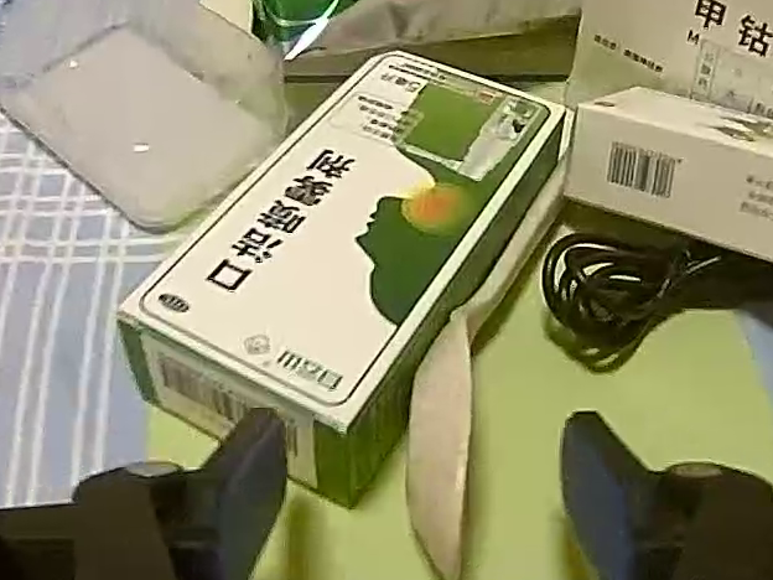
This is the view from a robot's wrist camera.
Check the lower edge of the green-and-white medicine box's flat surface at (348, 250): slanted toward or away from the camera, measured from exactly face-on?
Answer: toward the camera
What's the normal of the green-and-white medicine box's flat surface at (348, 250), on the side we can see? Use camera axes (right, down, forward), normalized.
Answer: x=0.04, y=-0.65, z=-0.76
